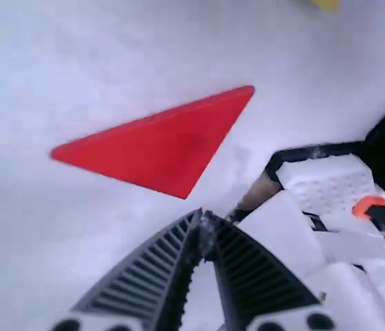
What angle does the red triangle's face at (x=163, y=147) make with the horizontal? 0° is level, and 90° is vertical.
1°
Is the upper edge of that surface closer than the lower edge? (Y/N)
Y
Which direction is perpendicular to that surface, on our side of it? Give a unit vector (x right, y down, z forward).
x=0.18, y=0.62, z=-0.76
